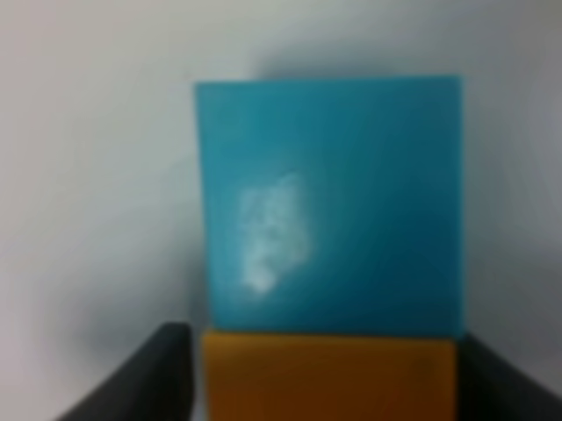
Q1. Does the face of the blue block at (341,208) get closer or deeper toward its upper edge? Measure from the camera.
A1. Closer

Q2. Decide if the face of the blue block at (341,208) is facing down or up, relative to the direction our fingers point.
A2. Up

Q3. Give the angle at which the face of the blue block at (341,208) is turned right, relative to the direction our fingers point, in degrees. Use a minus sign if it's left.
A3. -8

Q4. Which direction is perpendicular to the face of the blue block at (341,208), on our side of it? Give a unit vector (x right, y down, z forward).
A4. x=-0.11, y=0.15, z=-0.98

